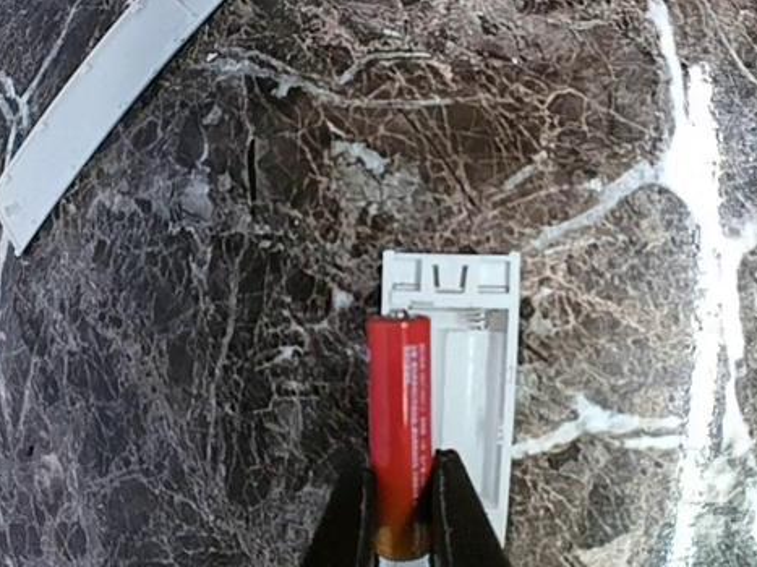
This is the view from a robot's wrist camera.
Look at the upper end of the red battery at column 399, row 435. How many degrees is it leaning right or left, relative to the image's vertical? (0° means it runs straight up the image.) 0 degrees
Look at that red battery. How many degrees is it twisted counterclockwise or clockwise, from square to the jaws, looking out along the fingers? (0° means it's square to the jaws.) clockwise by 1 degree
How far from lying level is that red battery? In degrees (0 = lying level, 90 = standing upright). 1 degree
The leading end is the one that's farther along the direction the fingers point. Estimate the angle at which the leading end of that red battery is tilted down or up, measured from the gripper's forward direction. up by 55 degrees
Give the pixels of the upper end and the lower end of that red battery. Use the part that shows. column 398, row 311 and column 400, row 559
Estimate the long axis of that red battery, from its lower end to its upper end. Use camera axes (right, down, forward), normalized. x=0.00, y=-1.00, z=0.01
